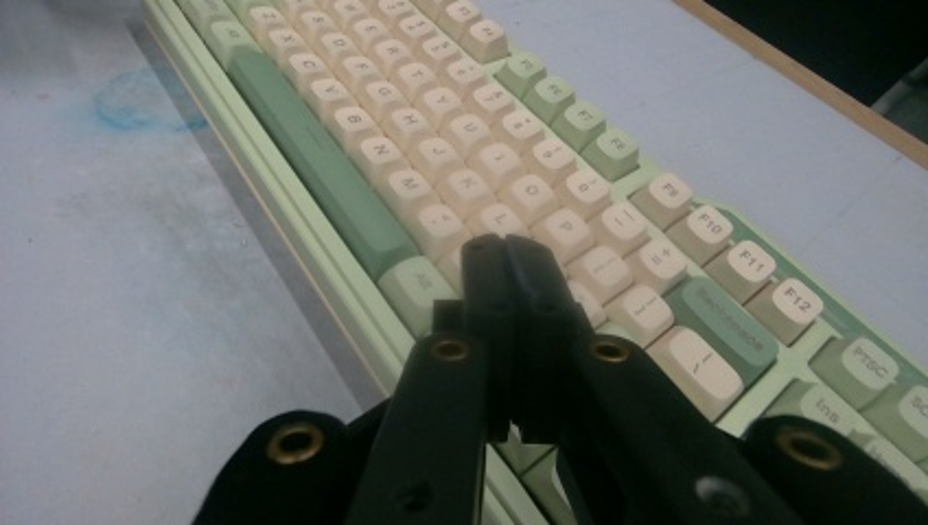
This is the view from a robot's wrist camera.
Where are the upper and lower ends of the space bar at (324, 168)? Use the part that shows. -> (236, 52) and (399, 266)
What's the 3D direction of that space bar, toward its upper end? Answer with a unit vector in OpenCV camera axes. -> (-0.60, -0.71, 0.37)
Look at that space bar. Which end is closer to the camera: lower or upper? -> The lower end.
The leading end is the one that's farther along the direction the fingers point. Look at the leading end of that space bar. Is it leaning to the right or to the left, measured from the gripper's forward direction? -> To the left.
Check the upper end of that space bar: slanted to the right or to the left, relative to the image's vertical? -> To the left.
